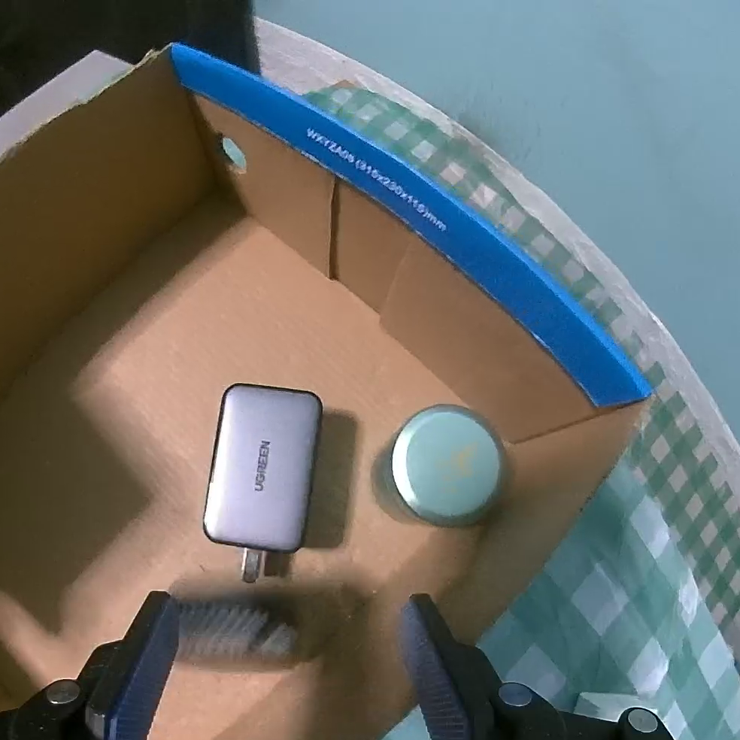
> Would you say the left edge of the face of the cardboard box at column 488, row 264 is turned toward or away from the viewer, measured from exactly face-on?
Away
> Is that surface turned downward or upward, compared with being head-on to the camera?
Down
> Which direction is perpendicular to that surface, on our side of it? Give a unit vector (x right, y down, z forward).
[-0.66, 0.65, -0.38]
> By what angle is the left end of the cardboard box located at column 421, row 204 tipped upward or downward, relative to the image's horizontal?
Up by 37°
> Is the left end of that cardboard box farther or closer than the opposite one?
Farther
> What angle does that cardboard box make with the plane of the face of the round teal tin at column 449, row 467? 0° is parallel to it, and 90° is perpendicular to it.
2°
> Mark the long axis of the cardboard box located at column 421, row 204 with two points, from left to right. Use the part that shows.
column 163, row 63 and column 631, row 411
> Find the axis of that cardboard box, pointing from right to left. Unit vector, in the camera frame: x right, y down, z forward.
[-0.72, -0.68, 0.13]
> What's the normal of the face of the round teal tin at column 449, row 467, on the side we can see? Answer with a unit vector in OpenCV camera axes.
[0.09, -0.32, -0.94]
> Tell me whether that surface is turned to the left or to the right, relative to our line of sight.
Right
